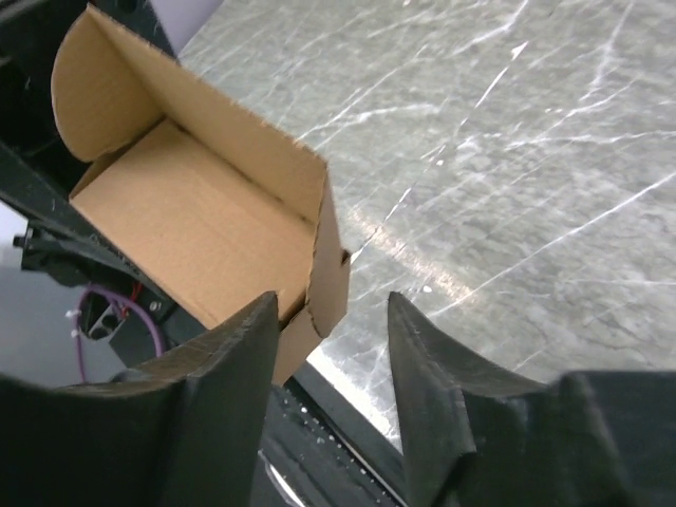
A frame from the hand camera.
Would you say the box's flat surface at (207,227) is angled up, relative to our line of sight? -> Yes
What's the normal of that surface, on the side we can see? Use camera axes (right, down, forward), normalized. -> [-0.04, -0.35, -0.93]
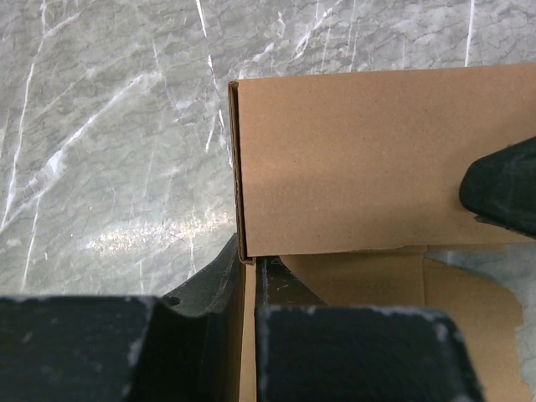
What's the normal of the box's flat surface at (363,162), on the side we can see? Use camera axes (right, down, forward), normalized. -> [-0.03, -0.13, -0.99]
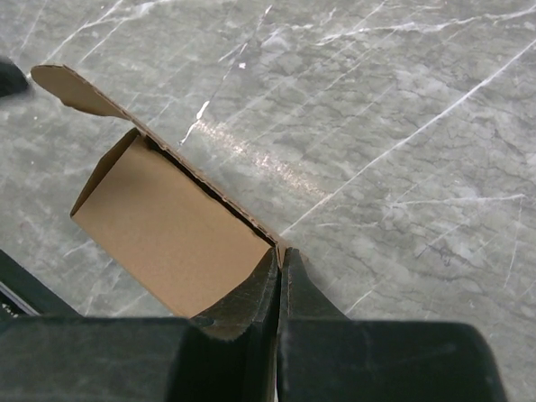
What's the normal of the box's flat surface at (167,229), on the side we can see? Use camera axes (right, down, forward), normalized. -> [-0.22, -0.12, -0.97]
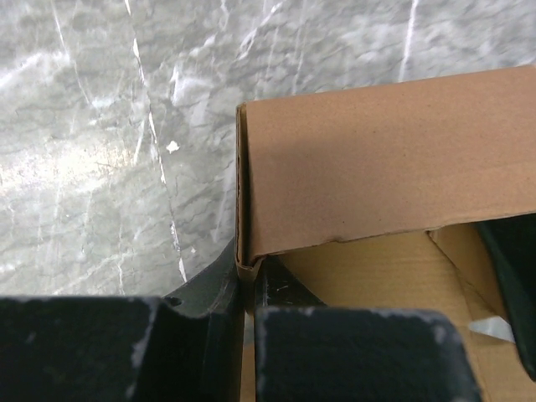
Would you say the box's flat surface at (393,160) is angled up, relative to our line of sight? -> Yes
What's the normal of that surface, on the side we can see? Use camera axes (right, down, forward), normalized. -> [-0.05, -0.52, -0.85]
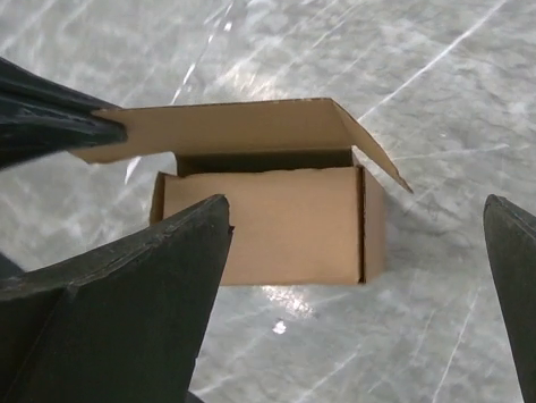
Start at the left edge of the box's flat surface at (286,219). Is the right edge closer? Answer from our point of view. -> Yes
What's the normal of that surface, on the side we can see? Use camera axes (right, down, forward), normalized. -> [-0.34, -0.12, -0.93]
